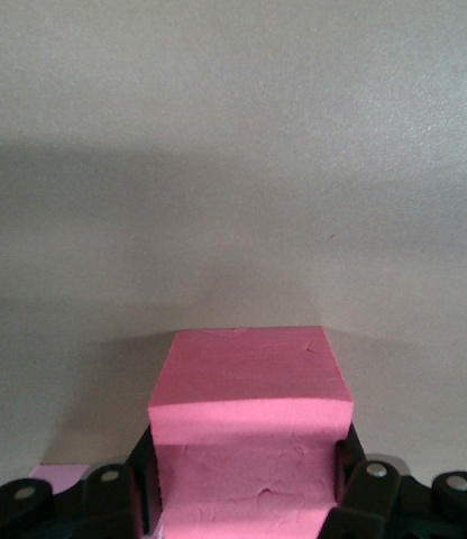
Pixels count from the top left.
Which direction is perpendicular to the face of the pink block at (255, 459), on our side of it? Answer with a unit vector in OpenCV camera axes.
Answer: [-0.02, 0.18, -0.98]
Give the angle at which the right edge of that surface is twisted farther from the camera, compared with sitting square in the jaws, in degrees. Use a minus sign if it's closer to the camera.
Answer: 5
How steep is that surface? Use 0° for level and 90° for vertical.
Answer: 5 degrees.
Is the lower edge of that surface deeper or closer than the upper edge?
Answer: Deeper.
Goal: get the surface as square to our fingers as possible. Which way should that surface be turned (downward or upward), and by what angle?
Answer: Turn it up by 4 degrees.
